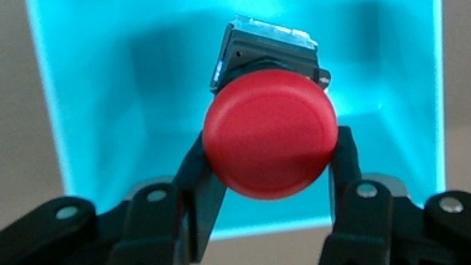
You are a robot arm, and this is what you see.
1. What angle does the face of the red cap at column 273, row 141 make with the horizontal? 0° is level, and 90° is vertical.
4°
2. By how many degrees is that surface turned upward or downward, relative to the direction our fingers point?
Down by 2°
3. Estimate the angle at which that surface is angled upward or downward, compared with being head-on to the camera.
Down by 26°
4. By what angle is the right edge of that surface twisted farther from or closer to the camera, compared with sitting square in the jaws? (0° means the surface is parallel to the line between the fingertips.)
Farther by 5°
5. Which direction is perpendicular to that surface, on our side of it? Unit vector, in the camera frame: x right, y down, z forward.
[-0.05, 0.43, -0.90]
